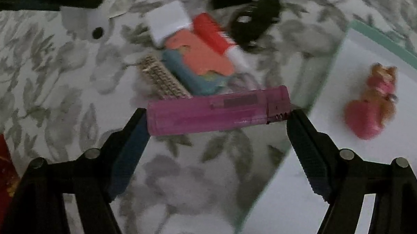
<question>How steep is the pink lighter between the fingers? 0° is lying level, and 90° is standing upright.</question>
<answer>2°.</answer>
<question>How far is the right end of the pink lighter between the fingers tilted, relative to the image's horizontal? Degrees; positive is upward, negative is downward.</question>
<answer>7</answer>
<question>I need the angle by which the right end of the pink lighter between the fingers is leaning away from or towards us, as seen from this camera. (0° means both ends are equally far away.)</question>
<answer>0°.</answer>
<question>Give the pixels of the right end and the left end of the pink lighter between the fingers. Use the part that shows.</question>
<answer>(291, 101) and (146, 119)</answer>
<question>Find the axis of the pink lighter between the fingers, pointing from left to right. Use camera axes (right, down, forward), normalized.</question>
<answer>x=0.99, y=-0.11, z=-0.06</answer>
